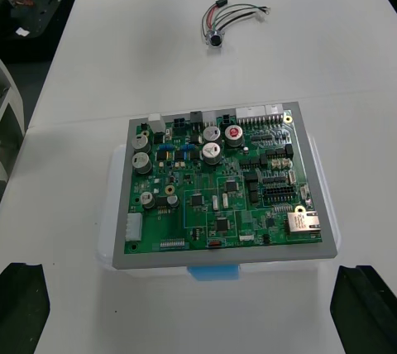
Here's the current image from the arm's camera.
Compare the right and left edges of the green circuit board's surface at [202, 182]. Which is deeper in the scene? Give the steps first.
Normal (right, down, forward): x=-0.15, y=-0.42, z=-0.90
Result: left
